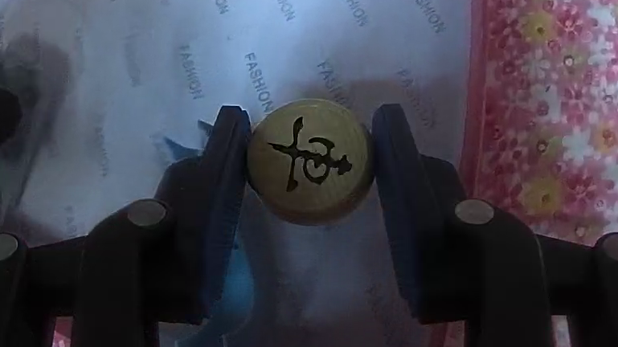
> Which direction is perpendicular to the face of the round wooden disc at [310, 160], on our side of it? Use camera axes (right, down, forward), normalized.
(-0.13, -0.20, -0.97)
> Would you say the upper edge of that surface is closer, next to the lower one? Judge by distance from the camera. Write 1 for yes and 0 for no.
0
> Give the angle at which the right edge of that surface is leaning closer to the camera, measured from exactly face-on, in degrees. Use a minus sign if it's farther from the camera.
7
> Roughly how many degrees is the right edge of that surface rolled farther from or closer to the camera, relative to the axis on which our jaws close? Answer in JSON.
{"direction": "closer", "degrees": 7}
